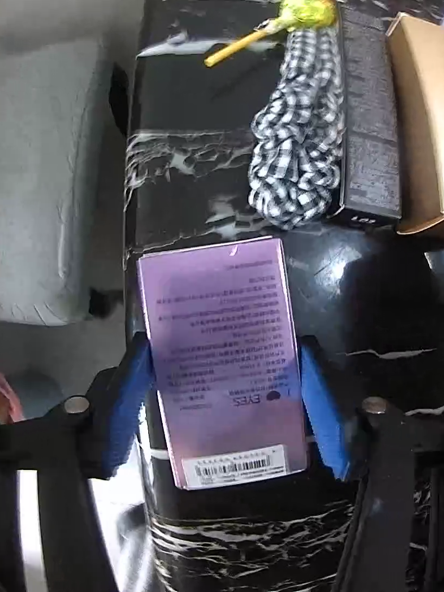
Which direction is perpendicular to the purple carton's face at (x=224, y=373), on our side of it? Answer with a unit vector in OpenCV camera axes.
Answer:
(0.01, 0.02, -1.00)
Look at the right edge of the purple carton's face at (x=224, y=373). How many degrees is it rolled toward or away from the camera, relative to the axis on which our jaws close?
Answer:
toward by 1°
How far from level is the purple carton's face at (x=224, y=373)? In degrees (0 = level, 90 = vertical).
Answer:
1°
